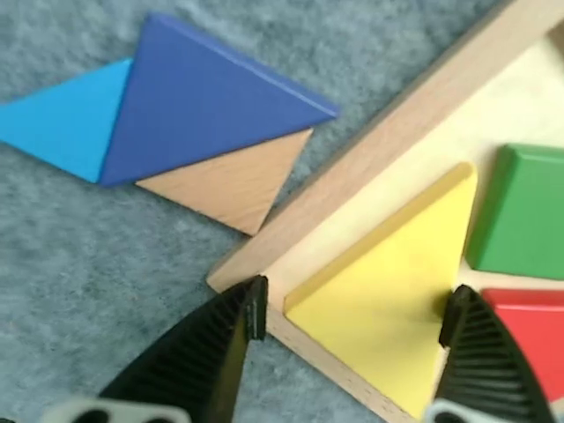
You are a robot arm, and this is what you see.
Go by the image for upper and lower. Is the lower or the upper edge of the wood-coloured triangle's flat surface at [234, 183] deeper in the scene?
Lower.

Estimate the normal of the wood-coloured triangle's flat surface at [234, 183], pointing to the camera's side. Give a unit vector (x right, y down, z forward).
[-0.05, 0.45, -0.89]

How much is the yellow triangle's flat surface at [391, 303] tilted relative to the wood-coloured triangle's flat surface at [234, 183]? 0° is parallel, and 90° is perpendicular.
1 degree.

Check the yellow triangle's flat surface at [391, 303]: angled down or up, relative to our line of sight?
Down.

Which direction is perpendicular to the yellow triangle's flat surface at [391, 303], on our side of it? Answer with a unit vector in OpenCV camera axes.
[-0.06, 0.46, -0.89]

